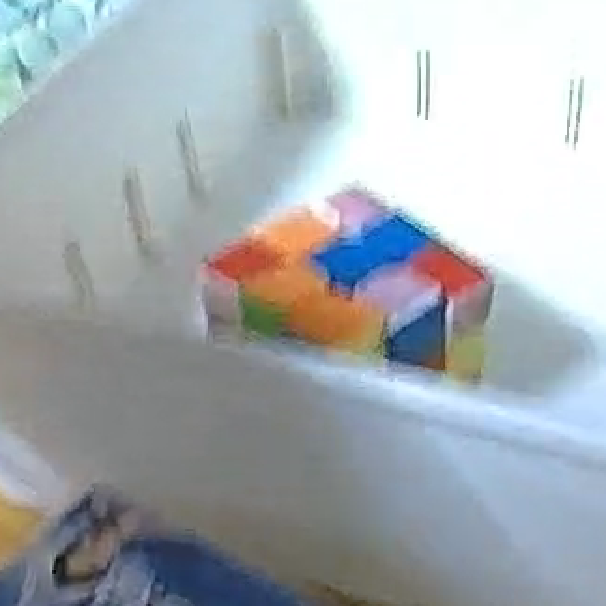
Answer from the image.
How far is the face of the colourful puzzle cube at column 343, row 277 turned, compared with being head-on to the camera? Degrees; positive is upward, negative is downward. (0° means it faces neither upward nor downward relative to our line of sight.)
52
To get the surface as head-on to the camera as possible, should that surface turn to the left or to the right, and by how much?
Turn it 3° right.
